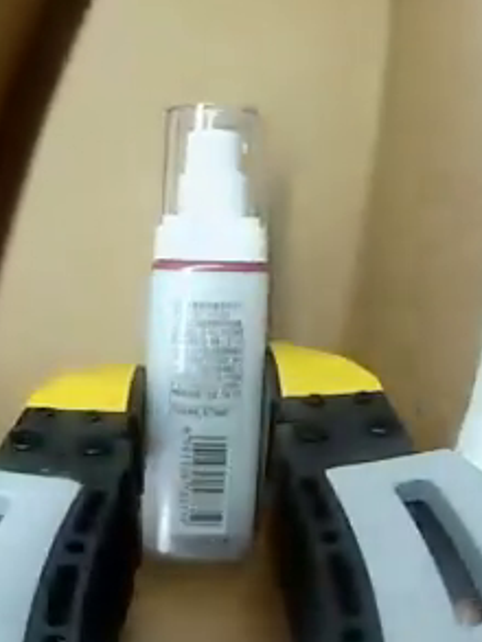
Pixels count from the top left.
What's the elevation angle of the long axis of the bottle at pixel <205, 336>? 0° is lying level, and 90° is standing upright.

6°

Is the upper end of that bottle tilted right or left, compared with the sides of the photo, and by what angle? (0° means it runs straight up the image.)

right by 1°

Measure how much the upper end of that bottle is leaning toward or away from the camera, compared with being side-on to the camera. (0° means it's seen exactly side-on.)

toward by 3°

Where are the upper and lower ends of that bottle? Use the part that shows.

<209, 106> and <198, 559>

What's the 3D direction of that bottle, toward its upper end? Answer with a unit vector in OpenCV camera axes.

x=0.01, y=-1.00, z=0.00

